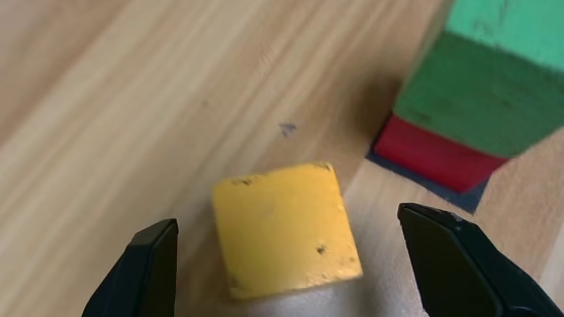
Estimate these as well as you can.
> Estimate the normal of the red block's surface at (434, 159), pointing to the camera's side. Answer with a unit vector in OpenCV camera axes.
x=-0.47, y=0.81, z=-0.36
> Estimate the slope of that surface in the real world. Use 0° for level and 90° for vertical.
87 degrees.
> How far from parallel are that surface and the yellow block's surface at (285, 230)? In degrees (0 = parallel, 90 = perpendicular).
88 degrees.
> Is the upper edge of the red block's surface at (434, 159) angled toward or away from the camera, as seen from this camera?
Toward.
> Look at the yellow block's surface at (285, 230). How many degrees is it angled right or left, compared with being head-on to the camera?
Right by 6 degrees.
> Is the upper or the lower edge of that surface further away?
Upper.
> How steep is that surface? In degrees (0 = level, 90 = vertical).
1 degree.
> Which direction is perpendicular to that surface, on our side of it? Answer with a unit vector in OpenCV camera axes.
x=0.09, y=-0.41, z=-0.91
